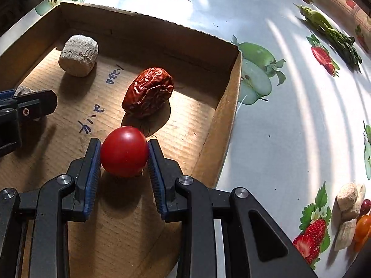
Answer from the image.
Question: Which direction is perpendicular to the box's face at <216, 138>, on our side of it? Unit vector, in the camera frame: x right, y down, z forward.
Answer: [-0.88, -0.43, -0.23]

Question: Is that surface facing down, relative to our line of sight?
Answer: no

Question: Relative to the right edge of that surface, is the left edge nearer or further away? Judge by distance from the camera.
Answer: further away

